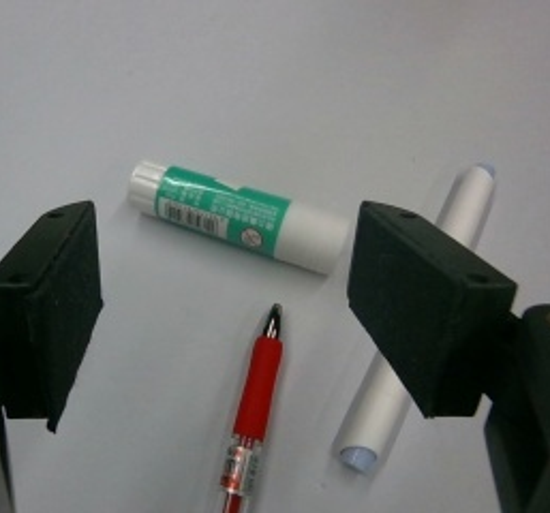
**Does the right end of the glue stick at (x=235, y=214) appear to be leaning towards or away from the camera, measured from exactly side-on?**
Towards.

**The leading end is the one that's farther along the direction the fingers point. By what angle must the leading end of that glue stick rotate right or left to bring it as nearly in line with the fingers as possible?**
Turn it right by 68 deg.

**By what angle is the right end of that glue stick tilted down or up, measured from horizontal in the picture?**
Down by 17 deg.

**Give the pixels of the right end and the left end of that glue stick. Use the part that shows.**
(x=343, y=247) and (x=129, y=182)

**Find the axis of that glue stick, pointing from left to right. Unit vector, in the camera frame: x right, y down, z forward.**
(0.94, 0.31, -0.12)

